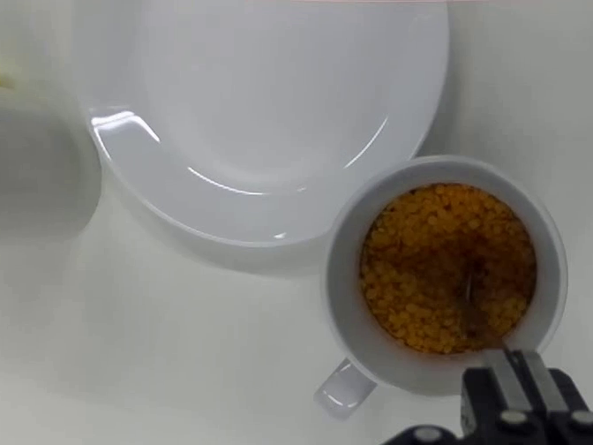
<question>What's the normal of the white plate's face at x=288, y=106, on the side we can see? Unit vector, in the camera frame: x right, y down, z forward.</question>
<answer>x=-0.28, y=0.01, z=-0.96</answer>
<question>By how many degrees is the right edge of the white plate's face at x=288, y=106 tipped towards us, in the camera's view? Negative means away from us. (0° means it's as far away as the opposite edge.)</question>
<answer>17</answer>
